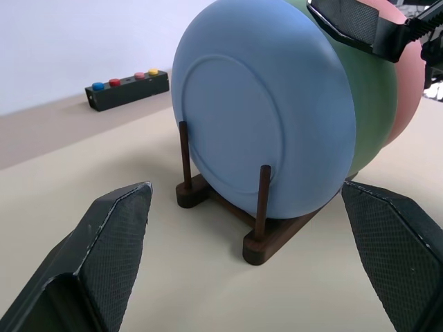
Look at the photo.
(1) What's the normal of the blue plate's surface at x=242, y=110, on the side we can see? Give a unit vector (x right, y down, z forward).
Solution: x=-0.72, y=0.39, z=-0.58
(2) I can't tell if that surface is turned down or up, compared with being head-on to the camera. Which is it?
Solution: Down.
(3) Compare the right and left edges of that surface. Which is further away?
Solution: Left.
